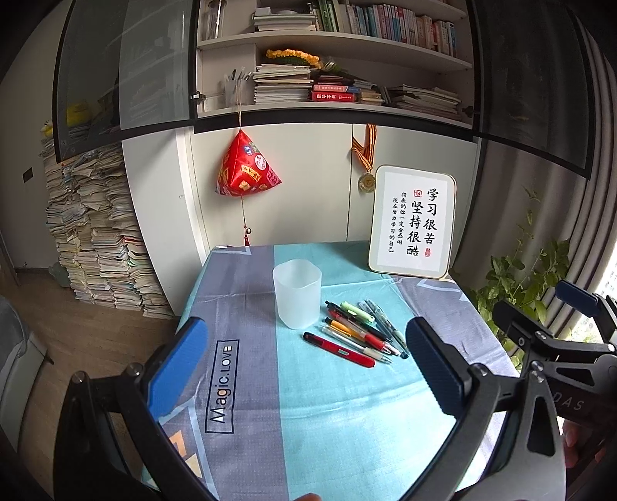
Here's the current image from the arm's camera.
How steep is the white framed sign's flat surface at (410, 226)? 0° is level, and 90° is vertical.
65 degrees.
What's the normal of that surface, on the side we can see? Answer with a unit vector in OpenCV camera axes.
x=-0.22, y=0.10, z=-0.97
